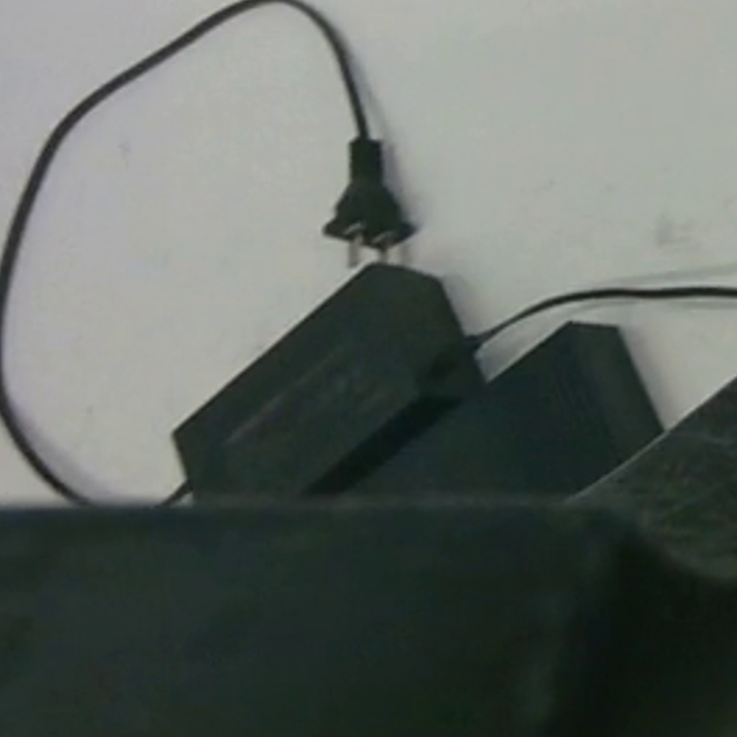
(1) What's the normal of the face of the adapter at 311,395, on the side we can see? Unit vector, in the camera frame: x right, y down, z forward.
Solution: x=-0.69, y=-0.09, z=-0.72
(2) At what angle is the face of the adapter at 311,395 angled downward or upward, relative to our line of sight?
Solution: 7° upward.
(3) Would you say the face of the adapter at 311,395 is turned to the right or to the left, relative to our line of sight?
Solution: To the left.
